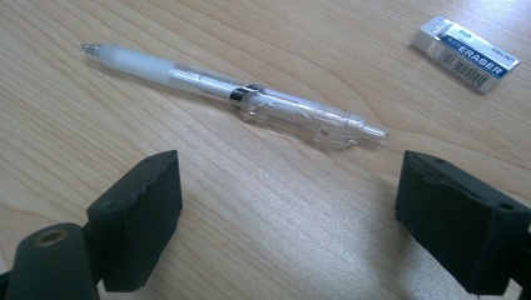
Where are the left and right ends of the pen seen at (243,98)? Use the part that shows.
(81,43) and (383,146)
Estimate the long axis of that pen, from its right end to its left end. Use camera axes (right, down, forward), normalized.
x=-0.93, y=-0.34, z=0.16
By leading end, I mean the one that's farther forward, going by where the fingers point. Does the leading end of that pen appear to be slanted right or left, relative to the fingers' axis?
left
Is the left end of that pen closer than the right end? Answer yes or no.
no
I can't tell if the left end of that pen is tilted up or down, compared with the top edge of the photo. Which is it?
up
